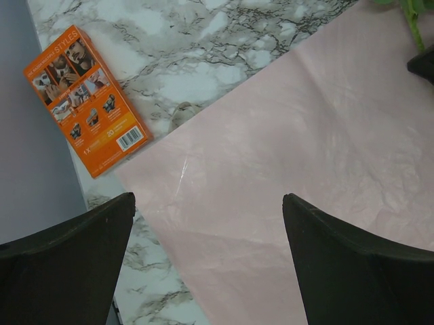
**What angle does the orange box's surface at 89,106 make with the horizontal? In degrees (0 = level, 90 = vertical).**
0 degrees.

